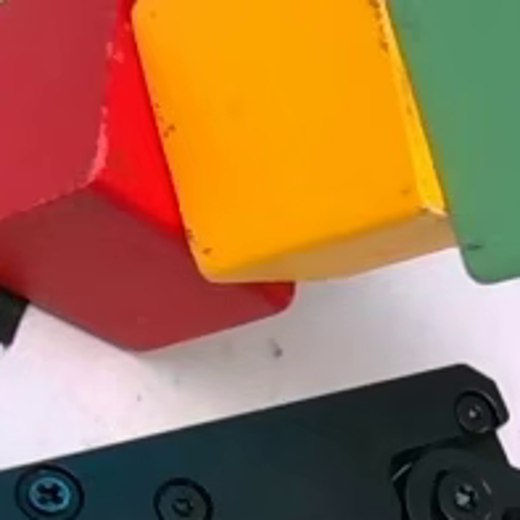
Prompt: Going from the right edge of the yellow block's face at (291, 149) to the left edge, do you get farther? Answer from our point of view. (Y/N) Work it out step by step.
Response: Normal (right, down, forward): [-0.61, 0.13, -0.78]
Result: Y

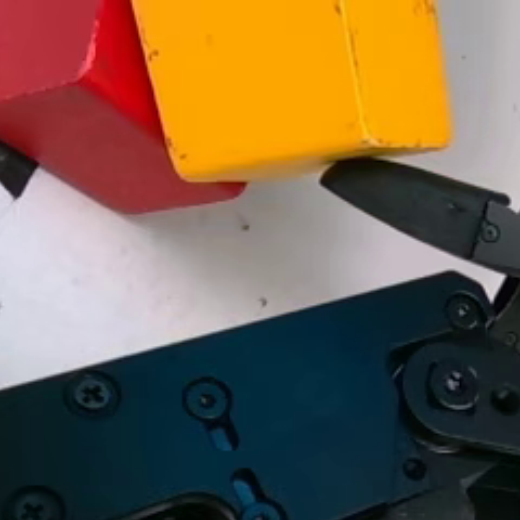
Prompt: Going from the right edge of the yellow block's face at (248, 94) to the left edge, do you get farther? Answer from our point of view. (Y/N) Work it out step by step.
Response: Normal (right, down, forward): [-0.52, 0.21, -0.82]
Result: Y

